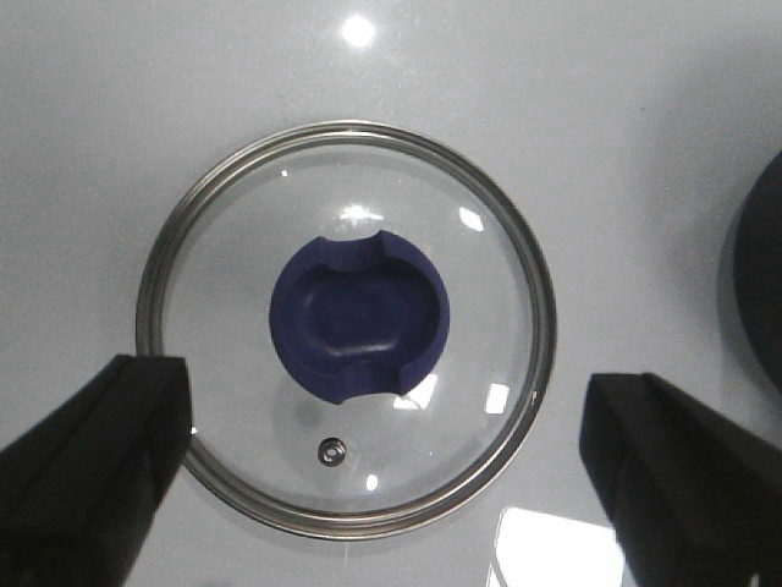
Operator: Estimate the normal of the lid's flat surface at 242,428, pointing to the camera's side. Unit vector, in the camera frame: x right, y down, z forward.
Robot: x=0.09, y=-0.09, z=-0.99
